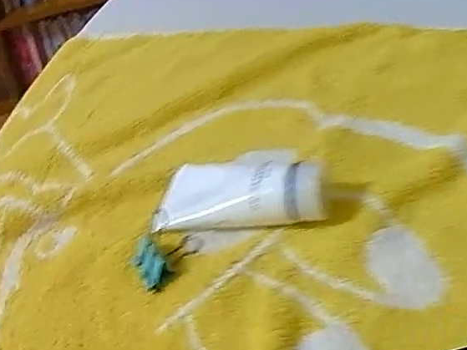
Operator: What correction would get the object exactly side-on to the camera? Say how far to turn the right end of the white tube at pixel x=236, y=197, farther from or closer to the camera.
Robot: Turn it farther from the camera by 38°.
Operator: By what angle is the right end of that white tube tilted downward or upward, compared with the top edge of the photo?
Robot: Up by 4°.
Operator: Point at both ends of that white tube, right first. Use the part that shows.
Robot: x=324, y=191 and x=150, y=202
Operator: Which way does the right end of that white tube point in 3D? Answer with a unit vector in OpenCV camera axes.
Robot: [0.80, -0.06, -0.60]
